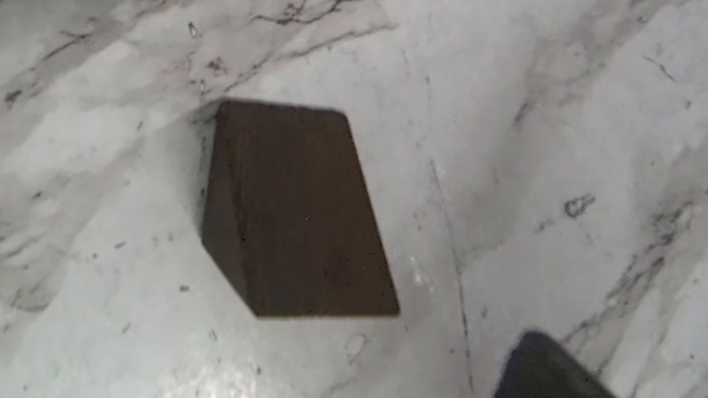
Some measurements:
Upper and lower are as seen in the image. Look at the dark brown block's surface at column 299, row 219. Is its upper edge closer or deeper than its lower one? Deeper.
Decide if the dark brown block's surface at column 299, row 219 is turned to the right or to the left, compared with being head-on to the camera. Right.
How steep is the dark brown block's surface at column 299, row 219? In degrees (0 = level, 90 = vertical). 45 degrees.
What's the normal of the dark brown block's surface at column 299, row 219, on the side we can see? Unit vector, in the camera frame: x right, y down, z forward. x=0.50, y=-0.43, z=-0.75
